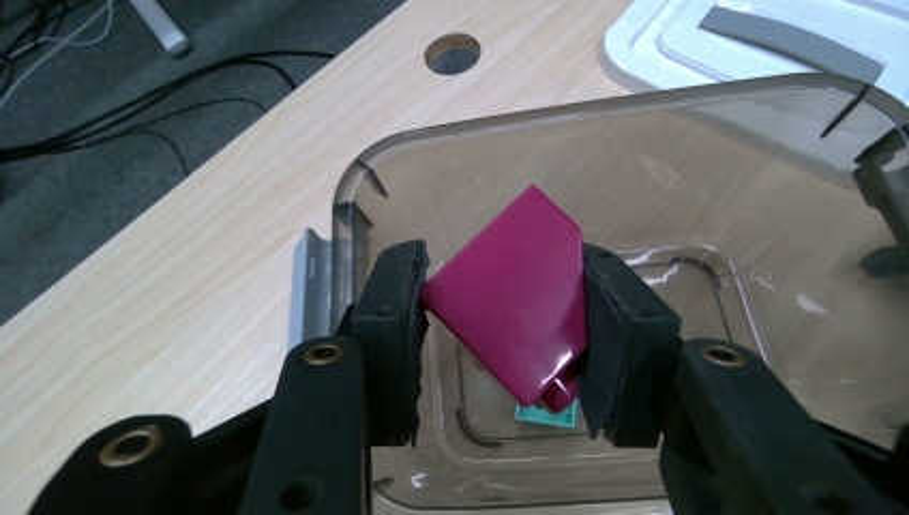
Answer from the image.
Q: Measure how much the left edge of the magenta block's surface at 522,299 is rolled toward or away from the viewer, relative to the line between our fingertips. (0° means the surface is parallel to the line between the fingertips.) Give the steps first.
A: Normal (right, down, forward): x=-0.07, y=-0.32, z=-0.94
Line between the fingertips: x=1.00, y=0.00, z=0.00
Result: 4 degrees away from the viewer
